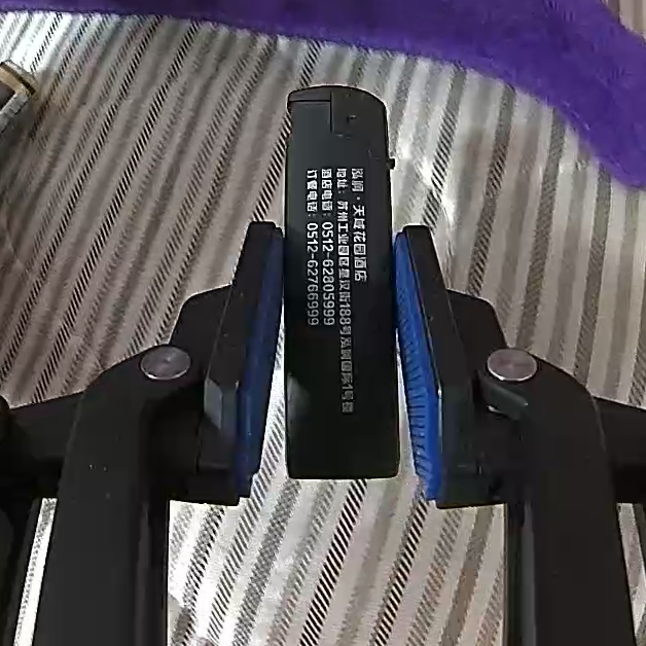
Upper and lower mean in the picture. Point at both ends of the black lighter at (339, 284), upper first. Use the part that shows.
(337, 84) and (341, 481)

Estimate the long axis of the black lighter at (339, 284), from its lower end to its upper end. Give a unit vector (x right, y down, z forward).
(0.00, -0.99, 0.11)

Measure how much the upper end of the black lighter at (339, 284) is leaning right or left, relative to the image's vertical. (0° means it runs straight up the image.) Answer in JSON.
{"direction": "left", "degrees": 1}

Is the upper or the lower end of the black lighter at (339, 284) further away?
upper

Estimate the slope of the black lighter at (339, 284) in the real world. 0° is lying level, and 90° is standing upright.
5°

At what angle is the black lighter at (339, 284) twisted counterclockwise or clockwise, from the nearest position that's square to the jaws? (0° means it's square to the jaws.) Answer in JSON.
{"direction": "counterclockwise", "degrees": 1}

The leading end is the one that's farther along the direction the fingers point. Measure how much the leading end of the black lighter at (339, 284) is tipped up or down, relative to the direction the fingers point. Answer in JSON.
{"direction": "up", "degrees": 47}

